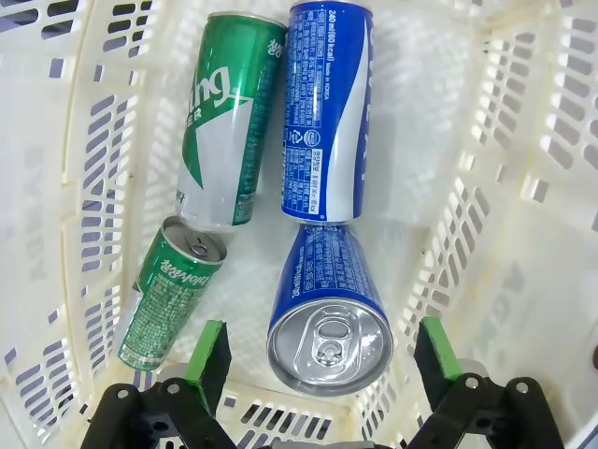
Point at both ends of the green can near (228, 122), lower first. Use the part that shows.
(211, 231) and (251, 14)
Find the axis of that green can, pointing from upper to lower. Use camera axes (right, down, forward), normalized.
[-0.21, 0.93, 0.31]
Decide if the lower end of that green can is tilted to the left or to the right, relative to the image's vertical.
Left
